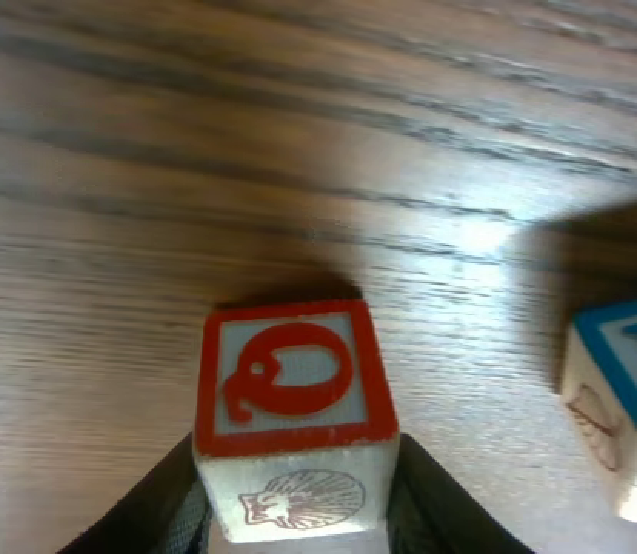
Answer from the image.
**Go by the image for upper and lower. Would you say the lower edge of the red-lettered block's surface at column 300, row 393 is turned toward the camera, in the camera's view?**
yes

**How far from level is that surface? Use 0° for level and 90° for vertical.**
81 degrees

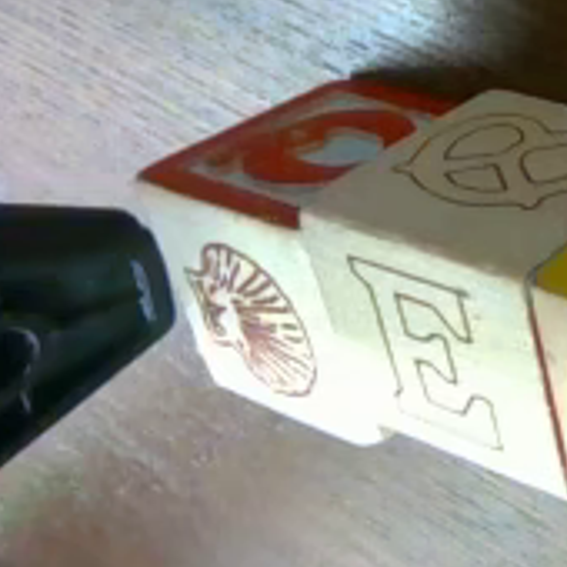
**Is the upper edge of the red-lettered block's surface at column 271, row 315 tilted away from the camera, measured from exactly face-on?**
no

